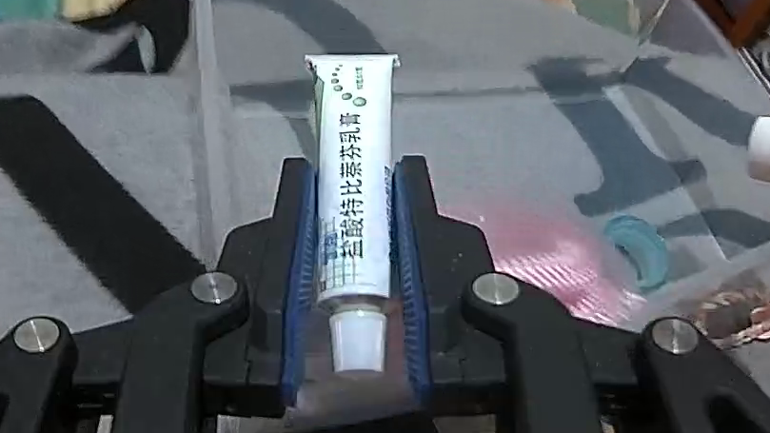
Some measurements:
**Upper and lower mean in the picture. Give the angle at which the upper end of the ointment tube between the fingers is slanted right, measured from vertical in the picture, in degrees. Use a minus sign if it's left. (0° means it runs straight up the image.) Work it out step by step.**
Ends: upper (357, 55); lower (355, 373)
Result: 0

